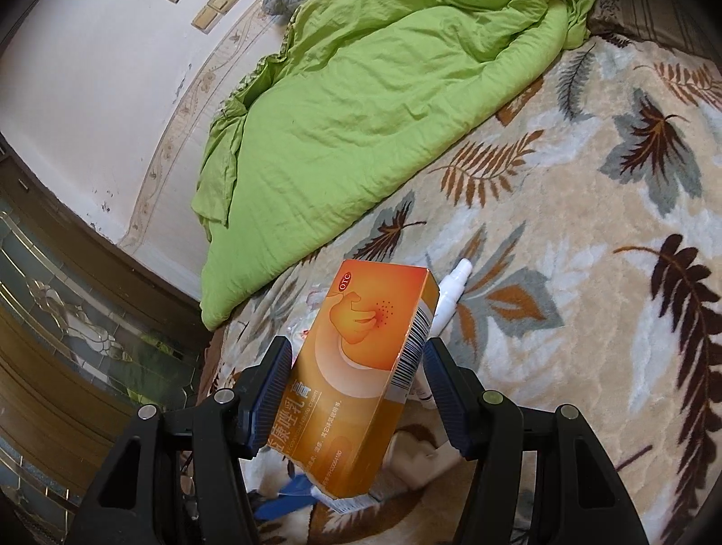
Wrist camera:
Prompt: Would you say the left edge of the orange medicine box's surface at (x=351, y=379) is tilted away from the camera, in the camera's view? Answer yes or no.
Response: yes

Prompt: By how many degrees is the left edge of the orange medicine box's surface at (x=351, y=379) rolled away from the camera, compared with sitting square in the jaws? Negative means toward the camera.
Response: 23

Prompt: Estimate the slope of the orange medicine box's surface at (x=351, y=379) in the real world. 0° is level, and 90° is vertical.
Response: 25°

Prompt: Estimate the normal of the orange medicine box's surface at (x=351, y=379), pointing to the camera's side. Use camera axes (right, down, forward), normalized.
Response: [-0.37, -0.49, -0.79]

